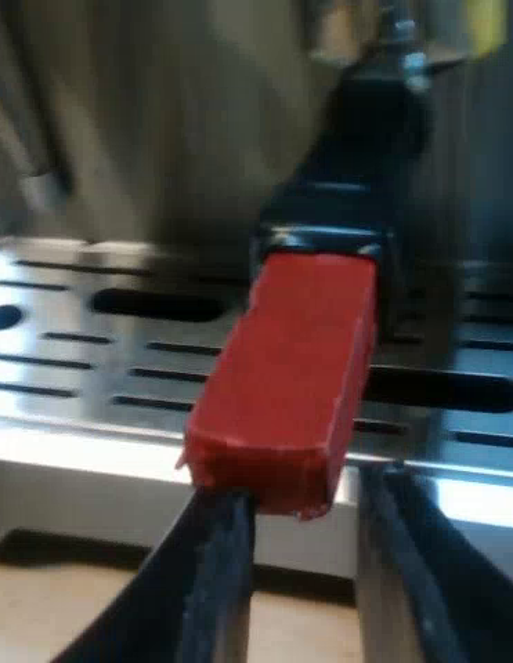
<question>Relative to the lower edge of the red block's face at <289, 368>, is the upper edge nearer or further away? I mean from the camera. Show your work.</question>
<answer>Normal (right, down, forward): (-0.09, -0.78, -0.62)
Result: further away</answer>
